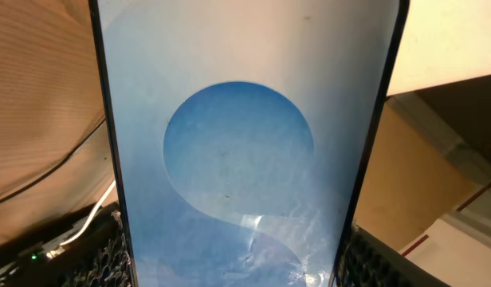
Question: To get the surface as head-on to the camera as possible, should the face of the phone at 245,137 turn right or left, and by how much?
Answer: turn it 1 degree left

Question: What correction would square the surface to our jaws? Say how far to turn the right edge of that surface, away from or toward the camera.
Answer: turn it 1 degree away from the camera

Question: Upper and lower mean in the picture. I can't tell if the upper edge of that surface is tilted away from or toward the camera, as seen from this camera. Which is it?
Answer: toward

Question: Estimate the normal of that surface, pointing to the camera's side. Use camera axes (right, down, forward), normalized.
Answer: [0.01, 0.33, -0.94]

